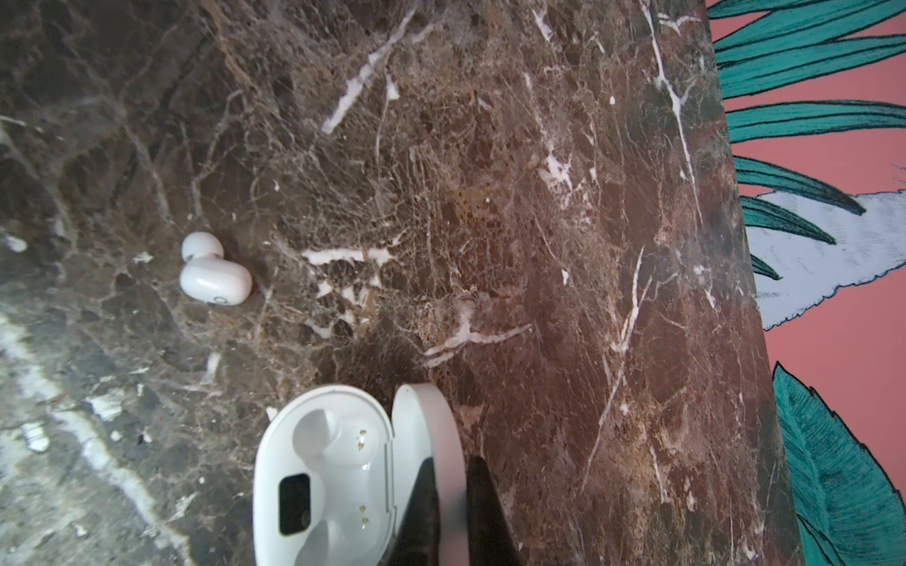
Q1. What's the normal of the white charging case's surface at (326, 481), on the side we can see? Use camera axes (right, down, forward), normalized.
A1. [0.47, -0.16, -0.87]

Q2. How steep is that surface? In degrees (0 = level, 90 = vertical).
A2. 5 degrees.

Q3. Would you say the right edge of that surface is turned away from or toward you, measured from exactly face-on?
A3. Away.

